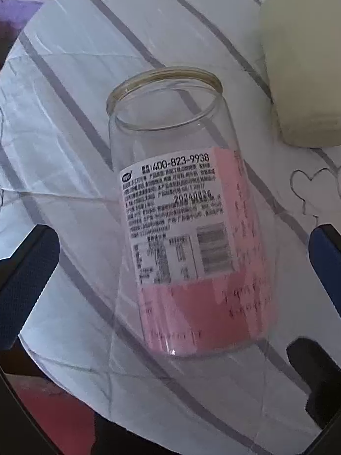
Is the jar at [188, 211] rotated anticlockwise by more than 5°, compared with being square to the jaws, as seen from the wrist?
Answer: yes
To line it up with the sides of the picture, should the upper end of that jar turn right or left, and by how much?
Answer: turn it 12° right
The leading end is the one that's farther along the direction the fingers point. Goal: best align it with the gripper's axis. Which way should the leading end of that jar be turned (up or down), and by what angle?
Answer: turn it 52° down
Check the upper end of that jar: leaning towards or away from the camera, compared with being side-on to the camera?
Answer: away
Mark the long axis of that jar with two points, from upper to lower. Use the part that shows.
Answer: [159, 68] and [217, 351]
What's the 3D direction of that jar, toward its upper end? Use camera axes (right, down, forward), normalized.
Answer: (-0.18, -0.98, 0.12)
